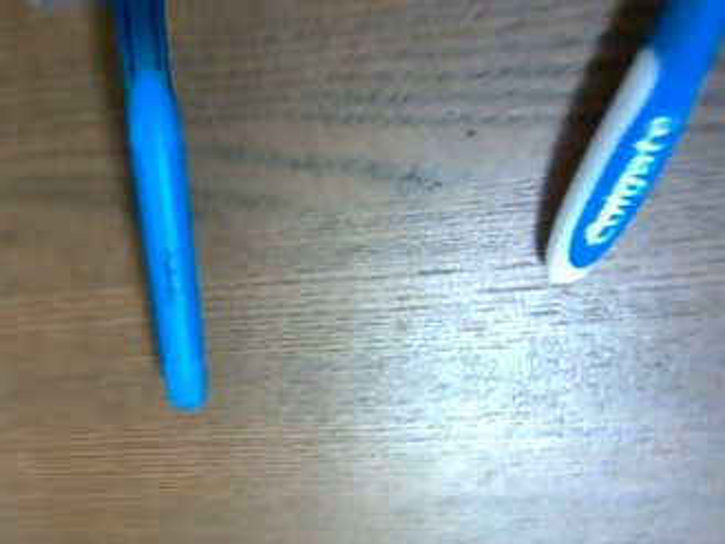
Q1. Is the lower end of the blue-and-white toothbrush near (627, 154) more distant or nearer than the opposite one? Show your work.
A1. Ends: lower (565, 283); upper (705, 0)
Axis, upper to lower (right, down, forward): x=-0.17, y=0.84, z=0.51
Result: More distant.

